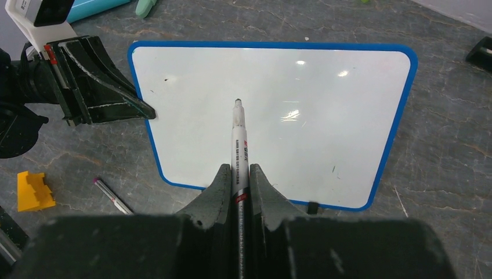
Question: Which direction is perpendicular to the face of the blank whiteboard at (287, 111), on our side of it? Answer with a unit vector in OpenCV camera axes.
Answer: x=-0.26, y=0.50, z=-0.82

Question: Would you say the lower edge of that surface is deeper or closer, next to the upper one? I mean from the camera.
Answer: deeper

